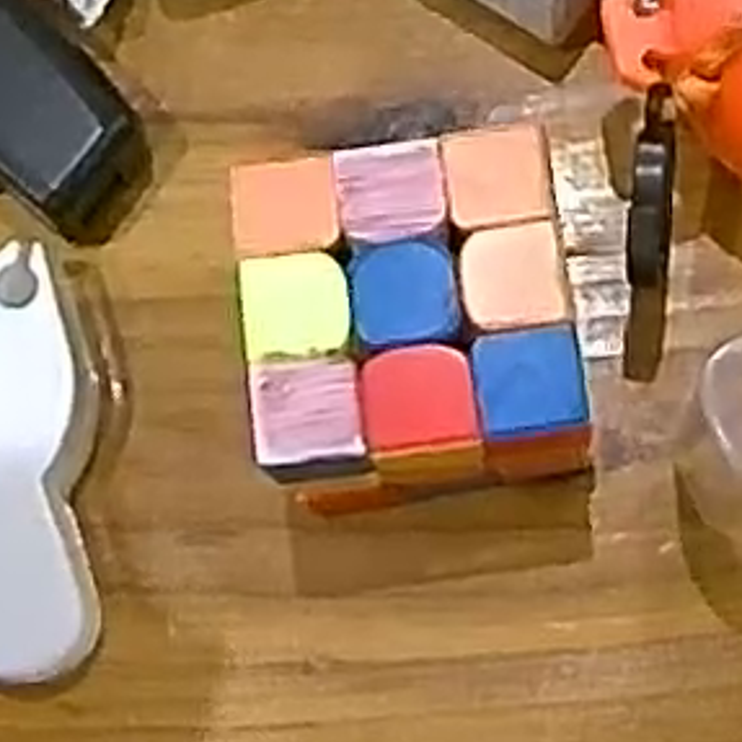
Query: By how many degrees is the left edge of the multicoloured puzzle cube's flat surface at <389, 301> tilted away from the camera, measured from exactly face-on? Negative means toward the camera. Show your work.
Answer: Normal (right, down, forward): [-0.12, -0.22, -0.97]
Result: 6
